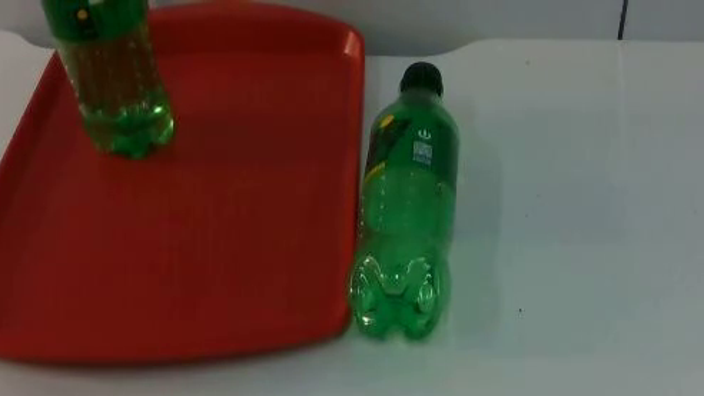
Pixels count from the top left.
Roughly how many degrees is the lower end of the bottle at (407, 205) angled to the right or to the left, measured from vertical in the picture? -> 5 degrees left
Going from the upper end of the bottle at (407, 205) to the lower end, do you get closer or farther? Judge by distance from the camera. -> closer
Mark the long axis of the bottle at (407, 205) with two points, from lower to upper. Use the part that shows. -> (396, 338) and (420, 62)
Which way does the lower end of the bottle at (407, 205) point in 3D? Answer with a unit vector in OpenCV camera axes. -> [-0.10, 0.71, -0.70]
